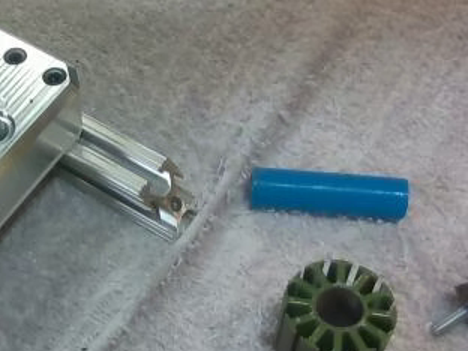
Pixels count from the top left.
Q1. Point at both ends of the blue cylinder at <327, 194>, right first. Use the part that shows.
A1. <408, 202> and <251, 186>

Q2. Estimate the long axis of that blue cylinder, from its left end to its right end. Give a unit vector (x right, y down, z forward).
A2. [0.99, 0.11, 0.00]

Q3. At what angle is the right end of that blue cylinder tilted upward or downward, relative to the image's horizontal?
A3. 6 degrees downward

